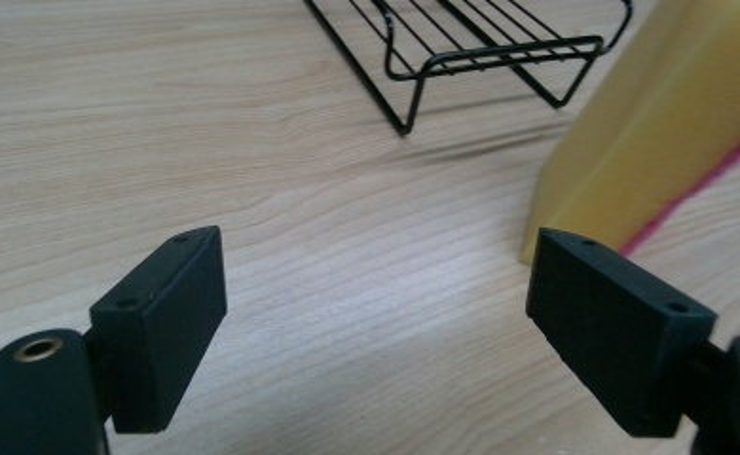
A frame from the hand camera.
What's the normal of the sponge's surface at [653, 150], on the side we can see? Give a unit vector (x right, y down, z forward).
[-0.40, 0.66, -0.63]
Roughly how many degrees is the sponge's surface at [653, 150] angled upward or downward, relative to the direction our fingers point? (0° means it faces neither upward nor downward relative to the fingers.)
down by 30°
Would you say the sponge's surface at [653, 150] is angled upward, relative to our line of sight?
no
